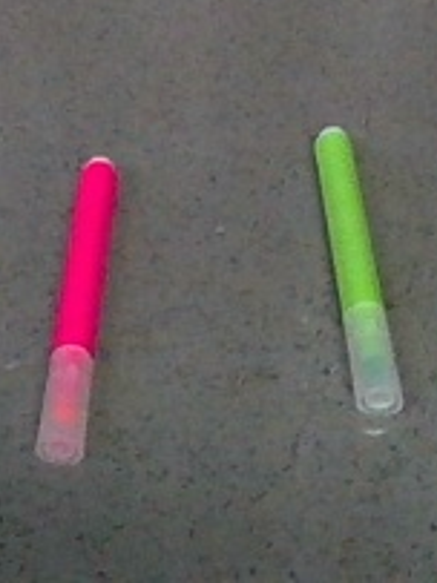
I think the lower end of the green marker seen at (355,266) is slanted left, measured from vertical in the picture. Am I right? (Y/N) N
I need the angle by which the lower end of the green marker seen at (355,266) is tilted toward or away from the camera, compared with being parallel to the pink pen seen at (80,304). Toward by 1°.
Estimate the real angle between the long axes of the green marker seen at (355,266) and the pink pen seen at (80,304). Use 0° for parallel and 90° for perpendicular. 4°.
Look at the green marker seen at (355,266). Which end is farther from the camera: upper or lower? Upper.
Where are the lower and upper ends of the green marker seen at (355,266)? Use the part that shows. (383,415) and (329,127)
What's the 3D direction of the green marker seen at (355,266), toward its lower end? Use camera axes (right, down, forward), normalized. x=0.03, y=0.76, z=-0.65
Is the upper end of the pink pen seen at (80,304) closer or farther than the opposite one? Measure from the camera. Farther.
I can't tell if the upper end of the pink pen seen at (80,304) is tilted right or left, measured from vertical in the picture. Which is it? Right.
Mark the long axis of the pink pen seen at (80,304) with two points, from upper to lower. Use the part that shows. (103,156) and (56,463)
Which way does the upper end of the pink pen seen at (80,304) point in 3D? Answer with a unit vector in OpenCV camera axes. x=0.04, y=-0.78, z=0.63
